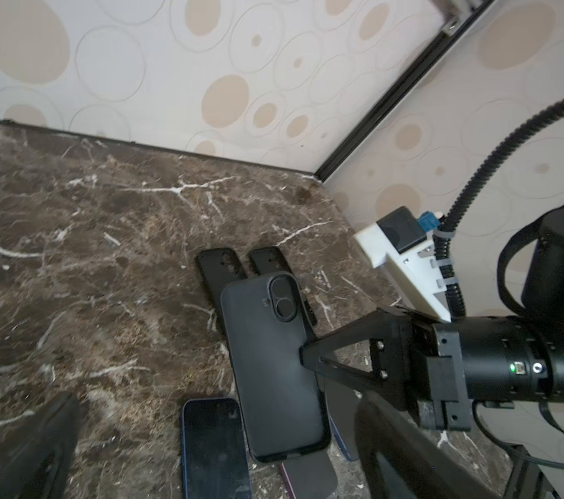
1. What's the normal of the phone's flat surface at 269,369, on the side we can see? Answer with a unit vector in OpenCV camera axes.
x=0.21, y=-0.09, z=-0.97
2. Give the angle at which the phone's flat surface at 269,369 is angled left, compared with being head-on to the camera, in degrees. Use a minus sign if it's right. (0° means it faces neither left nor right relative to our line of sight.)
-9
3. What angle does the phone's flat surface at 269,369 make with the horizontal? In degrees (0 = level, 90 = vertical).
43°
